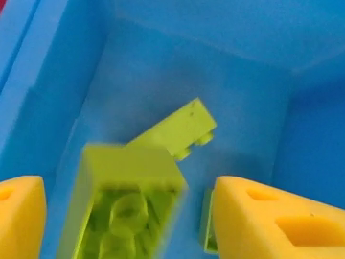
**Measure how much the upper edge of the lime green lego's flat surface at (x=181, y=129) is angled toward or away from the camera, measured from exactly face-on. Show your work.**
Normal (right, down, forward): x=0.12, y=-0.08, z=-0.99
Result: away by 4°

